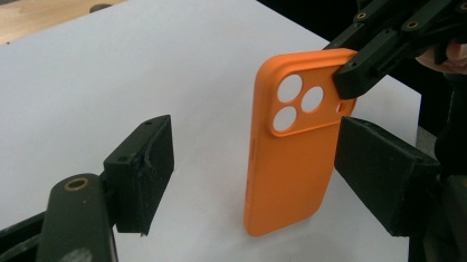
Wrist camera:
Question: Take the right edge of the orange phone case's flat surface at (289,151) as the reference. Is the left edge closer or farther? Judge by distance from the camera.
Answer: closer

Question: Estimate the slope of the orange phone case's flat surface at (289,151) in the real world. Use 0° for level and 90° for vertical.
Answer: 66 degrees

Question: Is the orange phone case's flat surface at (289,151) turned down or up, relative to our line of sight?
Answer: down

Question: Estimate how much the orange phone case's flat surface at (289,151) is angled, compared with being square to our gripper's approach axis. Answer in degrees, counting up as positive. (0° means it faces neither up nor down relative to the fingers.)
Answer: -16

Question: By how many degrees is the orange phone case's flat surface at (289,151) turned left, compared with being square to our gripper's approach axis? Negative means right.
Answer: -23

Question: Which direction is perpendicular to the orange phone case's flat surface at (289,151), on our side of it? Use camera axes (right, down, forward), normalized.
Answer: x=0.39, y=0.52, z=-0.76

